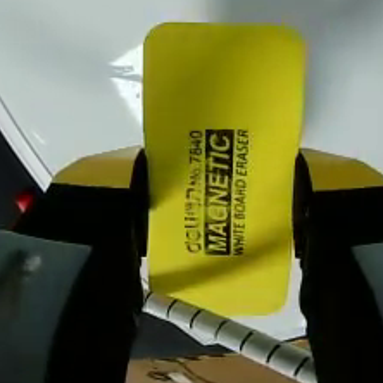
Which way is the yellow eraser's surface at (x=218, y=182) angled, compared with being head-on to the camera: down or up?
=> Down.
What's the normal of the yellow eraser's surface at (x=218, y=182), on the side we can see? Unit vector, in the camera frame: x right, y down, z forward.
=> [-0.04, 0.39, -0.92]
